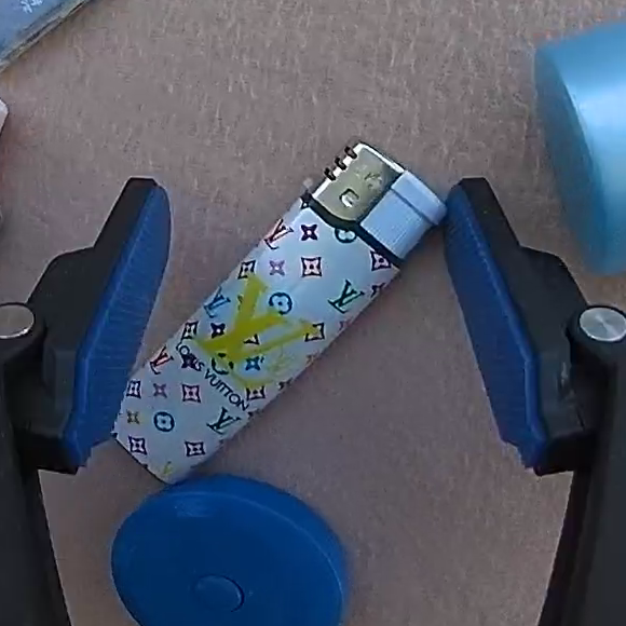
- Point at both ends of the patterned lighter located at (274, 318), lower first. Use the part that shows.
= (132, 456) and (409, 170)
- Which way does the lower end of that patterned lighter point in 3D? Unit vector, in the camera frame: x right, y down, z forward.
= x=-0.66, y=0.72, z=0.23
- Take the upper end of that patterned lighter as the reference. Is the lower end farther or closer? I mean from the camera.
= farther
